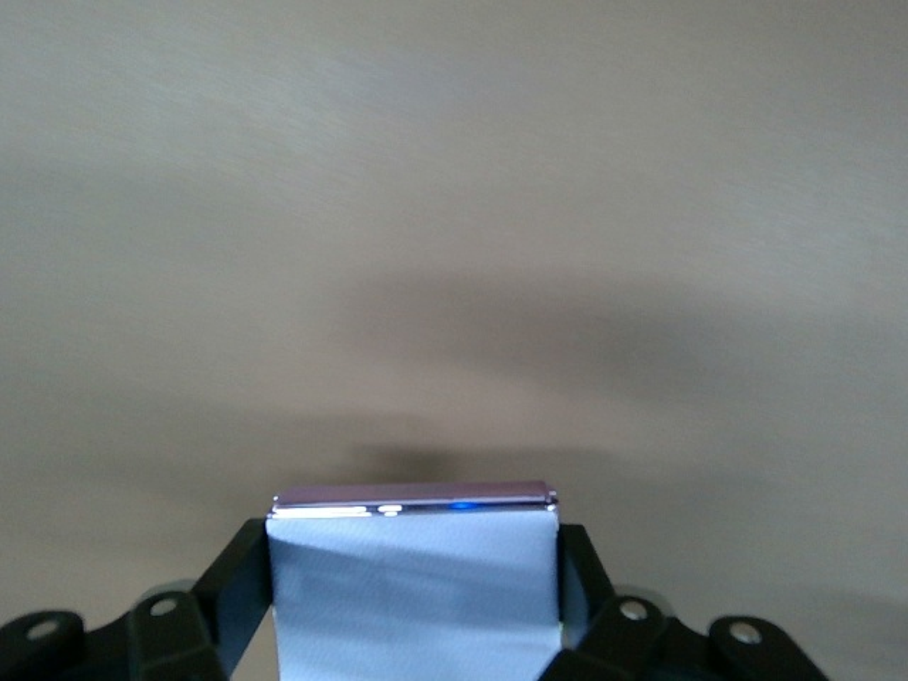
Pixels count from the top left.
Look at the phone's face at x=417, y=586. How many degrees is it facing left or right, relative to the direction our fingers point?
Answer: Left by 2 deg
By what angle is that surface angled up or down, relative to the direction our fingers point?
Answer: Up by 1 deg
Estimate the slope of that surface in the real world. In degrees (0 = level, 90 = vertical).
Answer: 7 deg
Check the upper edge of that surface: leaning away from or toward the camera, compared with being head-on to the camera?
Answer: Toward the camera
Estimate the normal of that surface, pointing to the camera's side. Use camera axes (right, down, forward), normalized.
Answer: (-0.03, 0.09, -0.99)
